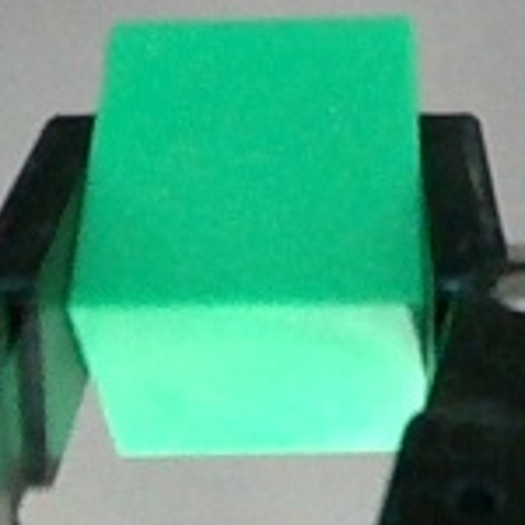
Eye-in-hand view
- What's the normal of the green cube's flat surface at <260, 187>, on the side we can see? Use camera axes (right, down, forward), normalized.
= x=-0.05, y=-0.47, z=-0.88
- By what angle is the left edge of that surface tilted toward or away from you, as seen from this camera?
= 3° away
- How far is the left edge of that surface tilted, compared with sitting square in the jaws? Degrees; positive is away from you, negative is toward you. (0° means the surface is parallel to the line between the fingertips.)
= -1
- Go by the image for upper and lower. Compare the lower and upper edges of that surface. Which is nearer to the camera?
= lower
